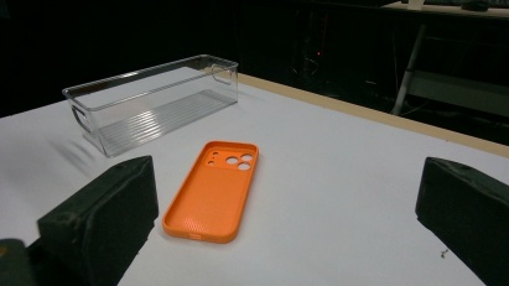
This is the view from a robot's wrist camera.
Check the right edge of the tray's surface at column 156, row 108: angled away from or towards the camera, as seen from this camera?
Away.

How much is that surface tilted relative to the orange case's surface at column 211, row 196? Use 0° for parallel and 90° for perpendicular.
90°.

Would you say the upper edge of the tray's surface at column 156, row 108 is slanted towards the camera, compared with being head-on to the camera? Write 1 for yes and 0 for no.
1

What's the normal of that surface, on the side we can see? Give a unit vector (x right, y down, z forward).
(0.74, 0.36, -0.57)

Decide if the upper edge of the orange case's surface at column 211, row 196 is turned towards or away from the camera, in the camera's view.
Away.

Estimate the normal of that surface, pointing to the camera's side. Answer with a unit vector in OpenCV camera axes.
(-0.01, -0.84, -0.55)

